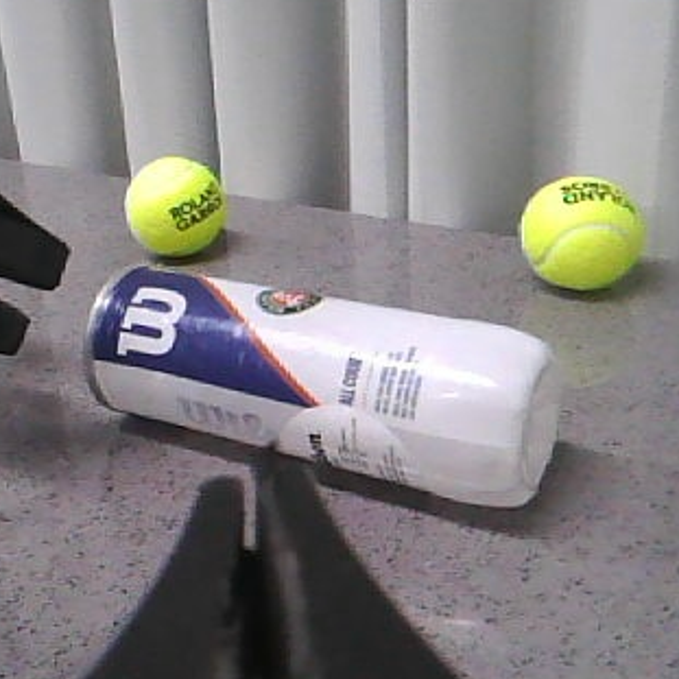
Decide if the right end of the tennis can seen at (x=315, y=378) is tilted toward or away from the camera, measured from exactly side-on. toward
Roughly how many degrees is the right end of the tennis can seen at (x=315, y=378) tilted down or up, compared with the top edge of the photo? 13° down
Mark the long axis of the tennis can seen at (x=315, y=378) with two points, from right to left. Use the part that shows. (x=554, y=433) and (x=87, y=327)
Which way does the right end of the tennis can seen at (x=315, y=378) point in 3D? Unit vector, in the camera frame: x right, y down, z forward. [0.91, 0.18, -0.38]
